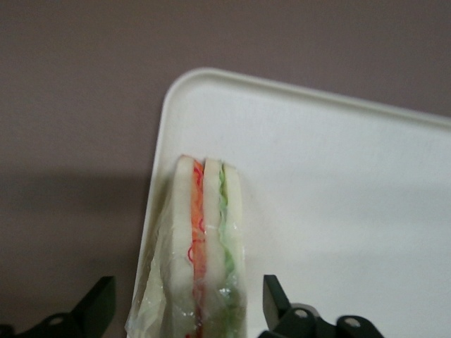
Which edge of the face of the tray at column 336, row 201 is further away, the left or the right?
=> right
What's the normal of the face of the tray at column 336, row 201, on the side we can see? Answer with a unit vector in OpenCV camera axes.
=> [0.11, 0.02, -0.99]
